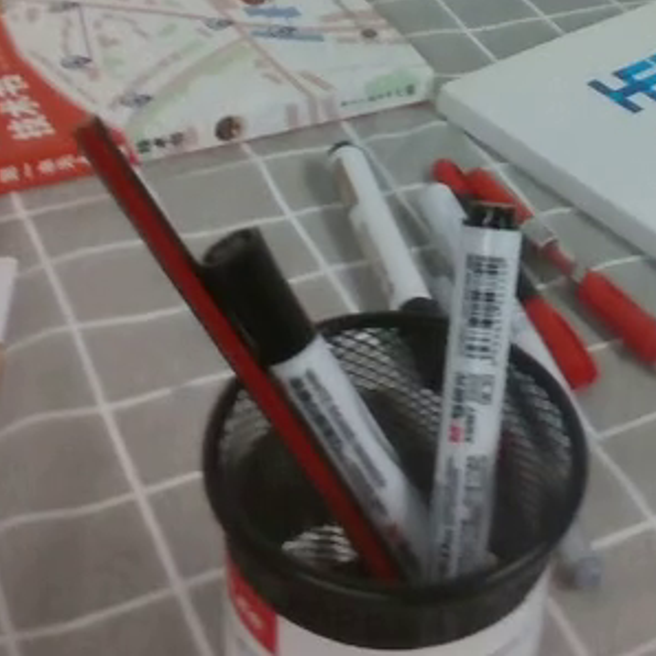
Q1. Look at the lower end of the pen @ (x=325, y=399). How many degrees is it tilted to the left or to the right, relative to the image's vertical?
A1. right by 33°

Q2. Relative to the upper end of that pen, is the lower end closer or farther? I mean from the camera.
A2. farther

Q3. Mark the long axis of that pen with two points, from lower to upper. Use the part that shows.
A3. (x=433, y=563) and (x=219, y=239)

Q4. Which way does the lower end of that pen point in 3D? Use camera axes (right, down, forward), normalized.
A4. x=0.52, y=0.79, z=0.31

